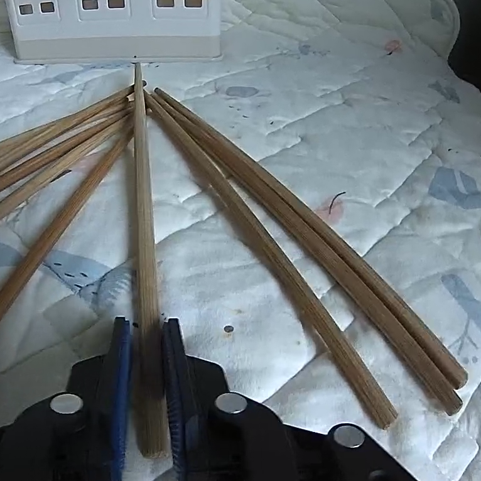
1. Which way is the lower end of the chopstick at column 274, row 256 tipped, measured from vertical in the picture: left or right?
right
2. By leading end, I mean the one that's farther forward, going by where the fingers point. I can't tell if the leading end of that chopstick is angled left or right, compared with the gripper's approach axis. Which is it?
left
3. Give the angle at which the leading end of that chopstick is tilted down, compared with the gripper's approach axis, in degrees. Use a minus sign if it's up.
-31
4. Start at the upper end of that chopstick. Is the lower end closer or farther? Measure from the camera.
closer
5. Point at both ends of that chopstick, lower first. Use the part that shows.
column 387, row 426 and column 144, row 95
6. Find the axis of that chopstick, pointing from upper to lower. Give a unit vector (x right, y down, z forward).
[0.49, 0.68, -0.54]
